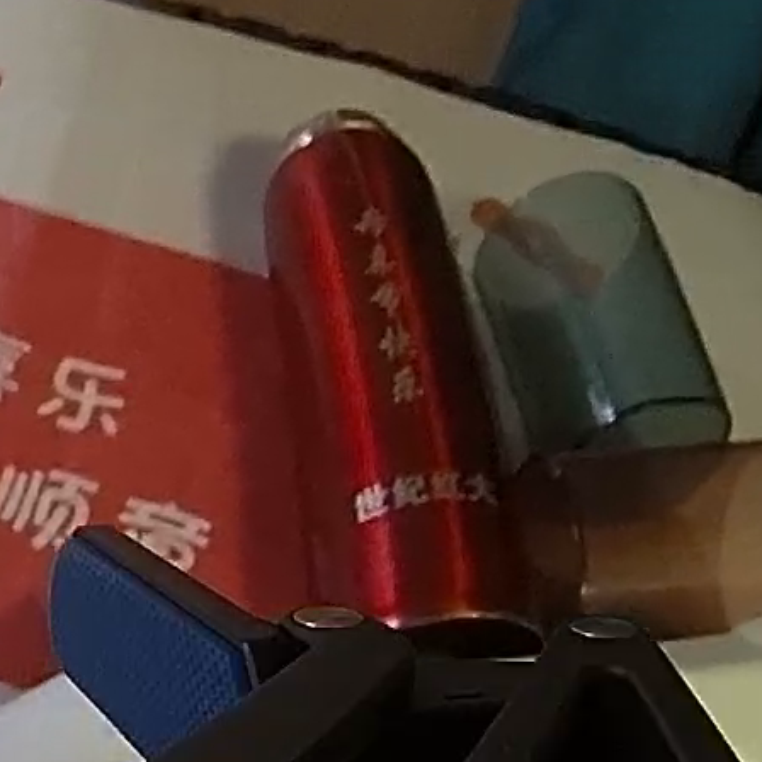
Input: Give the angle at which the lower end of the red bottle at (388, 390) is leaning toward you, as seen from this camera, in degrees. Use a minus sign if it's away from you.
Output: 42
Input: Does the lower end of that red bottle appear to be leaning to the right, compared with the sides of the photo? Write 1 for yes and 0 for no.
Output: 1
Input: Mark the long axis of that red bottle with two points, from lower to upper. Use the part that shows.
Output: (426, 669) and (328, 115)
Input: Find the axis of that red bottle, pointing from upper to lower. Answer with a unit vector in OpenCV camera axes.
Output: (0.15, 0.75, -0.64)
